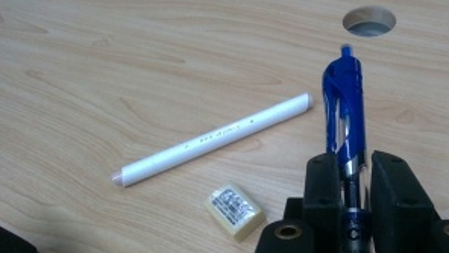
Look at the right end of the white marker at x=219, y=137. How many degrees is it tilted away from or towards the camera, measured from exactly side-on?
3 deg towards
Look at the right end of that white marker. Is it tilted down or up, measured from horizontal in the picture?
up
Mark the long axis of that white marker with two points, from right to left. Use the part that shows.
x=312, y=99 and x=113, y=181
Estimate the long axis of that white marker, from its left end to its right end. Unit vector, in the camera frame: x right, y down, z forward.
x=0.92, y=-0.40, z=-0.03
